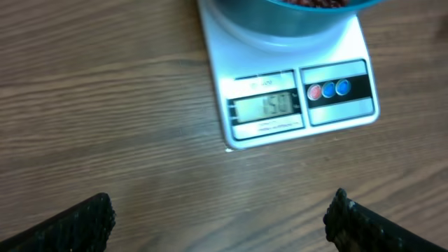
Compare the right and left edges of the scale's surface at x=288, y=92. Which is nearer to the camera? Left.
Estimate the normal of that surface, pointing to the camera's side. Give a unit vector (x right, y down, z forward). x=0.09, y=-0.07, z=-0.99
